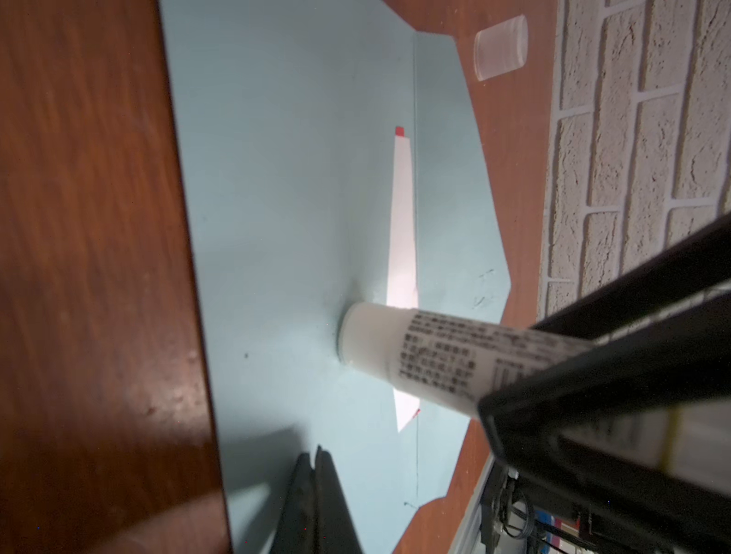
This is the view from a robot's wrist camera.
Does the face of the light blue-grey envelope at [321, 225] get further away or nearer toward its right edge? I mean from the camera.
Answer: Further away.
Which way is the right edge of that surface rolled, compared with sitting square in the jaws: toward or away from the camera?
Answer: Away from the camera.
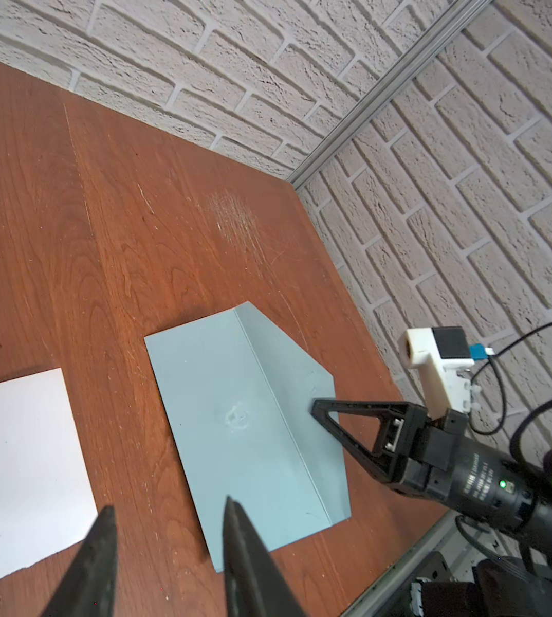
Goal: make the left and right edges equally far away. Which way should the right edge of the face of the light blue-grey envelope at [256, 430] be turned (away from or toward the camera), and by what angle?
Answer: Turn it 5° toward the camera.
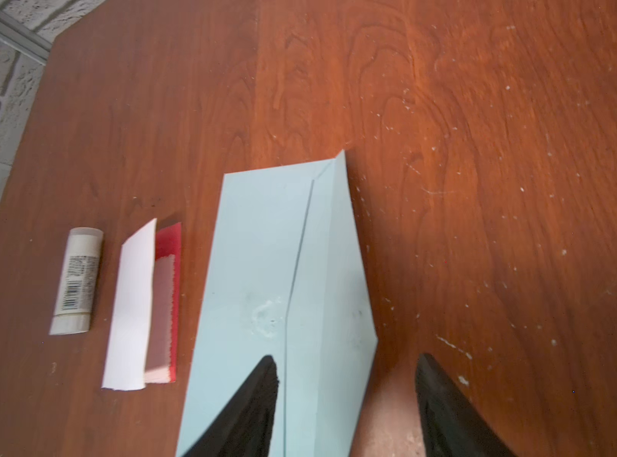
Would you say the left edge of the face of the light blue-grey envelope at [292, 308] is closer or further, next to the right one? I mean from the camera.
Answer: Further.
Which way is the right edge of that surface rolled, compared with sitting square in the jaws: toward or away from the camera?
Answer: Toward the camera.
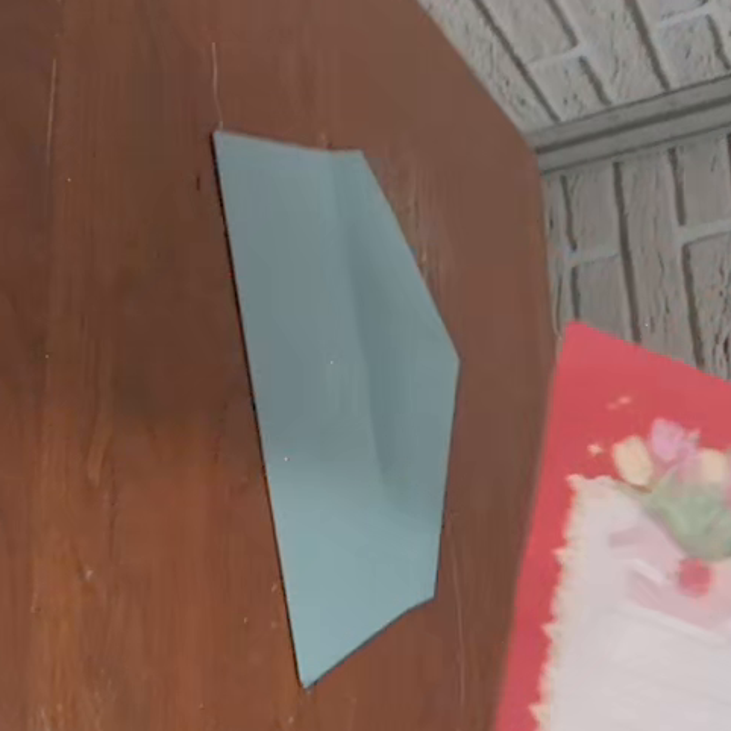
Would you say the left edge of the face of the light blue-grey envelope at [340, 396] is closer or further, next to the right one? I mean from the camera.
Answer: Closer.
